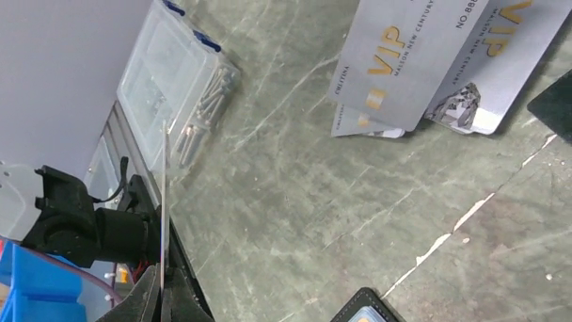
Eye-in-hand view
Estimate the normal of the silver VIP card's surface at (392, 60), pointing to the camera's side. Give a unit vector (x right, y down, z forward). x=-0.39, y=0.51, z=-0.77
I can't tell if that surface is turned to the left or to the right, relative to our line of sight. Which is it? left
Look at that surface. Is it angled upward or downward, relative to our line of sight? down
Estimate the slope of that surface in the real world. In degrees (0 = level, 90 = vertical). 48 degrees
